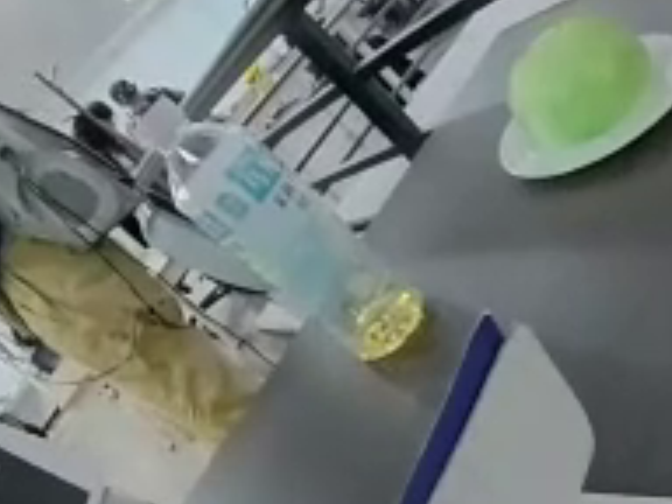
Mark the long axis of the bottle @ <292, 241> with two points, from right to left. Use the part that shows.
<407, 342> and <171, 141>
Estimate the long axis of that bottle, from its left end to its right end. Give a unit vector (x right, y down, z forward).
[0.70, 0.62, 0.34]
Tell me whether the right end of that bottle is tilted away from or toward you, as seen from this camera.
Away
